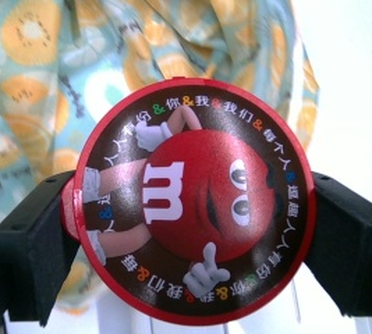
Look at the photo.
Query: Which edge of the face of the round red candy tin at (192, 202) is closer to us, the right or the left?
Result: left
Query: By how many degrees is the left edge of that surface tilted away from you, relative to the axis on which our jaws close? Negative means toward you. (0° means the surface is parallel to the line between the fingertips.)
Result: -2
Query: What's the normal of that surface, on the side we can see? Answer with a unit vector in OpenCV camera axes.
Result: [0.13, -0.03, -0.99]
